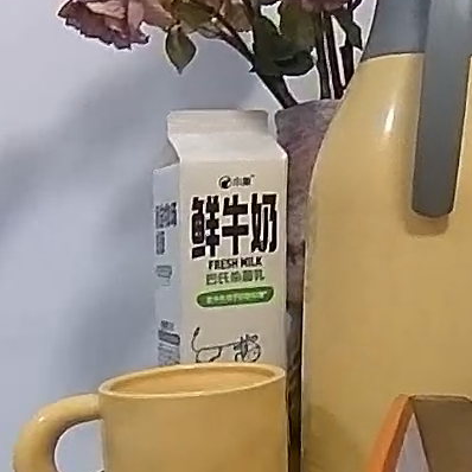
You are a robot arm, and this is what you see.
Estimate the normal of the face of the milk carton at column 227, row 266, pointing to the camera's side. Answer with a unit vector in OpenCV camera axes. (0.26, -0.03, -0.97)
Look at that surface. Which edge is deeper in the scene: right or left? right
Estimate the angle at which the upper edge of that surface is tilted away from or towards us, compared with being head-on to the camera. 0 degrees
